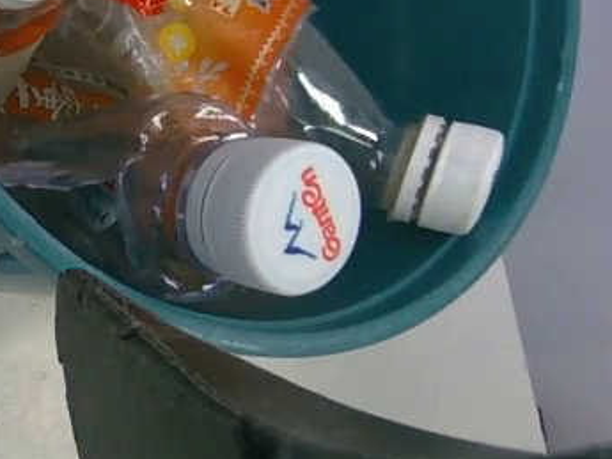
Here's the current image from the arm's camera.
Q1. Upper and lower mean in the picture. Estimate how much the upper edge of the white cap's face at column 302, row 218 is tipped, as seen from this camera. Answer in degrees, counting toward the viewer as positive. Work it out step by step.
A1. Normal (right, down, forward): [0.72, 0.16, -0.68]
Result: 12

